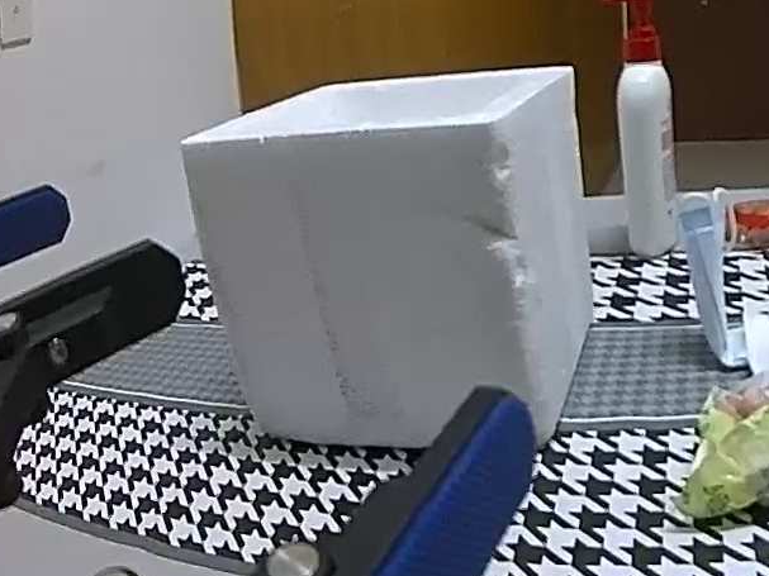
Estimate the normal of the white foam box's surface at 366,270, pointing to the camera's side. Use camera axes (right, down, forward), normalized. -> (-0.38, 0.39, -0.84)
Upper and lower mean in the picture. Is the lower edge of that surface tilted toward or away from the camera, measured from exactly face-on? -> away from the camera
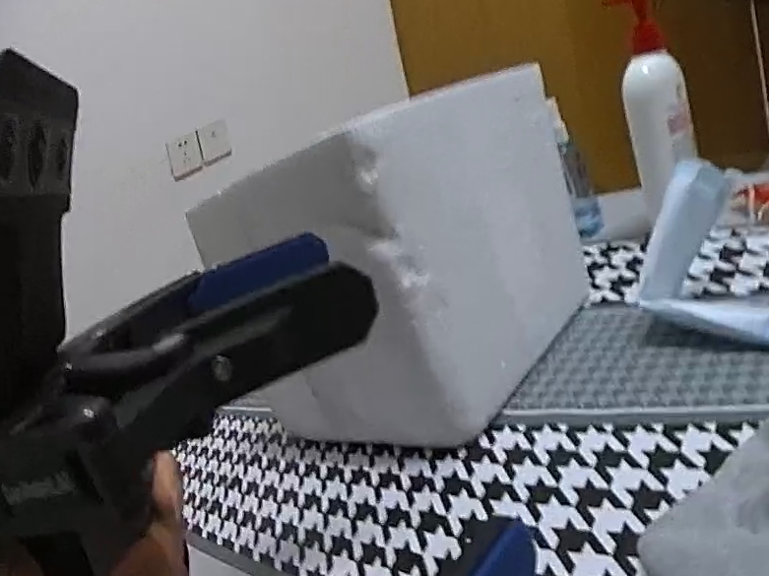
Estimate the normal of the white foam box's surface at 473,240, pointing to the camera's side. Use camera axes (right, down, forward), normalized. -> (0.67, -0.09, -0.73)
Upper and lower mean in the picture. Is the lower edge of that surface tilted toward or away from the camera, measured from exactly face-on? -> toward the camera
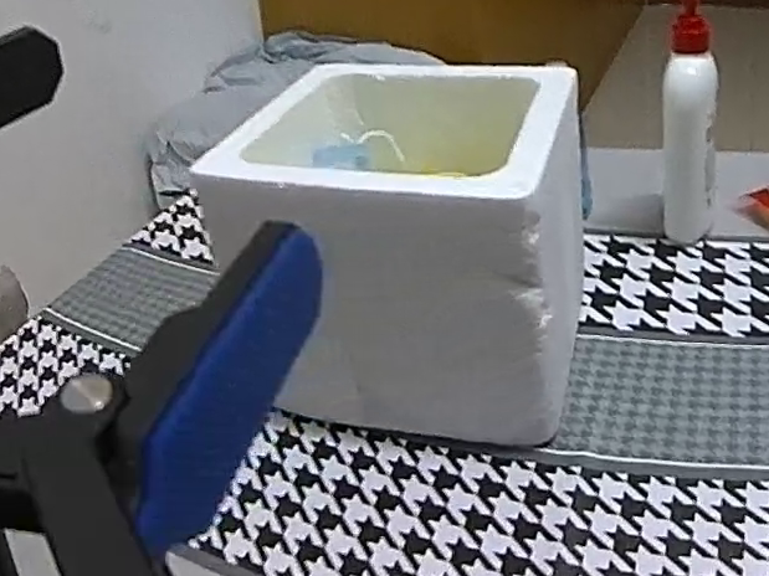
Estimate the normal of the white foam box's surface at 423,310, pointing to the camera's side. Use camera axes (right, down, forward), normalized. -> (-0.32, 0.57, -0.76)
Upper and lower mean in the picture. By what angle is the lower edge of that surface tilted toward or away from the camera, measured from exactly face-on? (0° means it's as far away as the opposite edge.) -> away from the camera by 38 deg
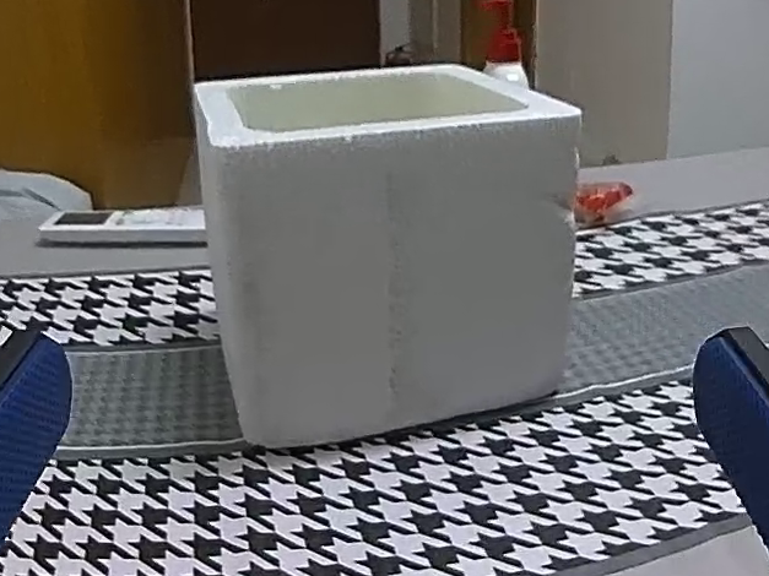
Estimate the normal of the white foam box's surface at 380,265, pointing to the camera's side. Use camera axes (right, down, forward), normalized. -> (0.30, 0.40, -0.87)
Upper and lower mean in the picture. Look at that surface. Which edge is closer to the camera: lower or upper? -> the upper edge
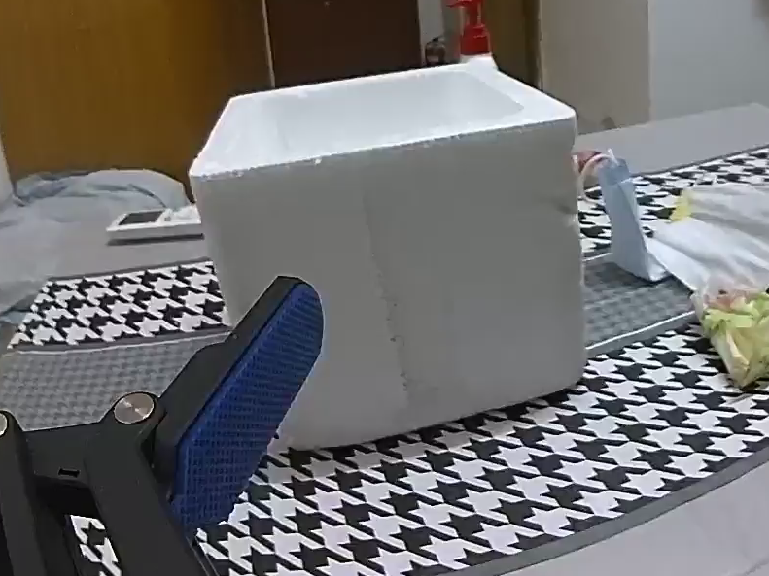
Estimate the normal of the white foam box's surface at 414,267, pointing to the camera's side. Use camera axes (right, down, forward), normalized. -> (0.16, 0.47, -0.87)
